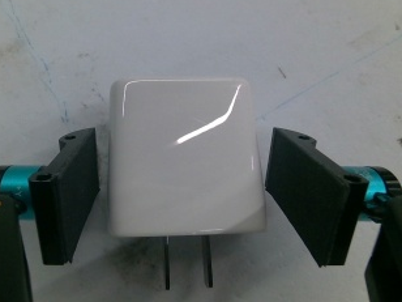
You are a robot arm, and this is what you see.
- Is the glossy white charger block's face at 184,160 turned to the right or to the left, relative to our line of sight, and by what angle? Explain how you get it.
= Normal (right, down, forward): x=0.18, y=-0.17, z=-0.97
Result: 7° right
